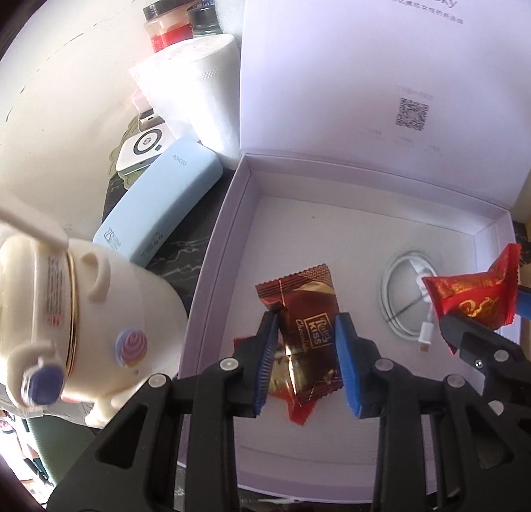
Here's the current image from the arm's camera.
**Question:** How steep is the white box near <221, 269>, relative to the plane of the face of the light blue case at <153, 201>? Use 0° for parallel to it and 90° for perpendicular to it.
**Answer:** 1 deg

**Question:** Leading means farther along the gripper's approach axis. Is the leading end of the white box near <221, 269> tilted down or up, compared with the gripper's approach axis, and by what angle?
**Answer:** up by 58 deg

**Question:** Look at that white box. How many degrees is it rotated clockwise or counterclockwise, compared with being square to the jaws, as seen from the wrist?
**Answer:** clockwise by 12 deg

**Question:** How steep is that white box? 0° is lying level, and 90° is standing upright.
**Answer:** 2 deg

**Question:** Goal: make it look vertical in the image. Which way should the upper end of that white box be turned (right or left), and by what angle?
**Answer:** turn it left by 14 deg

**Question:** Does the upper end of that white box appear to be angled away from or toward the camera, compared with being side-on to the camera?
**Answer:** away from the camera

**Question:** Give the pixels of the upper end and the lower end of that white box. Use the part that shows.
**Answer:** <255, 160> and <199, 381>

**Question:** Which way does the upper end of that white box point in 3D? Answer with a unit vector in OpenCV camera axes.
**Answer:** [0.22, -0.95, 0.24]

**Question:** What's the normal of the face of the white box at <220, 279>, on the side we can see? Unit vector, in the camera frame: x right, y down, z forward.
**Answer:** [0.94, 0.14, -0.29]

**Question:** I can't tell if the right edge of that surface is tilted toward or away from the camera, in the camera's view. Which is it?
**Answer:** away from the camera

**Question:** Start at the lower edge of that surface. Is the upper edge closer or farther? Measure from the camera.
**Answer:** closer

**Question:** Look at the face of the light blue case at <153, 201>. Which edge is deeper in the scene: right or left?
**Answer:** the left edge

